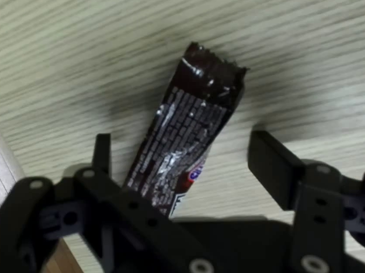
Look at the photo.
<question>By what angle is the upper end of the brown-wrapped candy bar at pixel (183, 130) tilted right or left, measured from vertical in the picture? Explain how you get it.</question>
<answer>Ends: upper (220, 51); lower (147, 206)
Result: right by 25°</answer>
